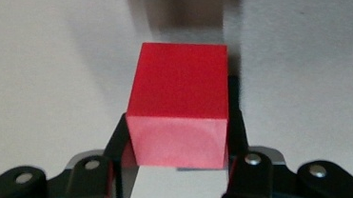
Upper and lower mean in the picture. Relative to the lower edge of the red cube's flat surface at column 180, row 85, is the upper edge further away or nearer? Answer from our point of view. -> Further away
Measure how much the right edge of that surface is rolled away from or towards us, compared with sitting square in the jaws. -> Away by 1°
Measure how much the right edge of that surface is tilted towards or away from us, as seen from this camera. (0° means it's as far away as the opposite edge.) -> Towards by 3°
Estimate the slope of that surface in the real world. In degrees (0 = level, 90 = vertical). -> 90°
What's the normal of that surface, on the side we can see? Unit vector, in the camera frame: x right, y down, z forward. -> x=-0.04, y=-0.59, z=-0.81
